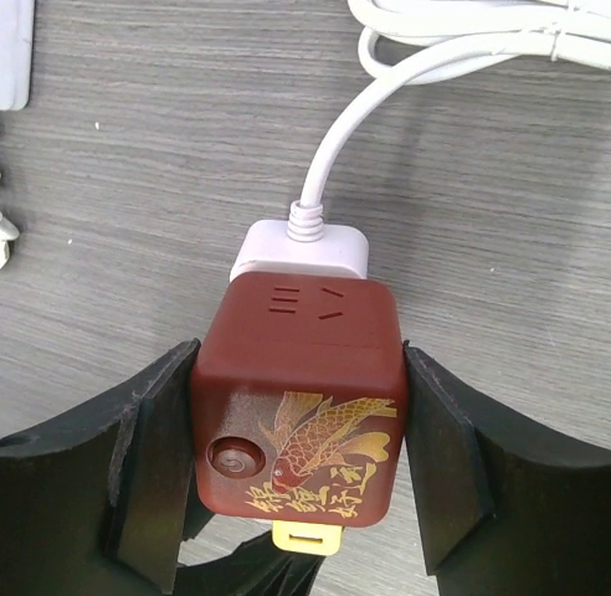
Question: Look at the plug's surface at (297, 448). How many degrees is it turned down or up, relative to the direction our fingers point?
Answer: up by 24°

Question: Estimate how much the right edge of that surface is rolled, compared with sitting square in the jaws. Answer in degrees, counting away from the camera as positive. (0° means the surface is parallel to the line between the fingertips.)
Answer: -4

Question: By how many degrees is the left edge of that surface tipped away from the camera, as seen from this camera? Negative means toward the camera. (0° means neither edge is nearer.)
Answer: 7

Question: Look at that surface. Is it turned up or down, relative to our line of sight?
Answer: down

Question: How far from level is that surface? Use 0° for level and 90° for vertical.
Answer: 18°

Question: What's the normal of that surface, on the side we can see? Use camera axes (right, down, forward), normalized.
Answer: [-0.08, 0.43, -0.90]

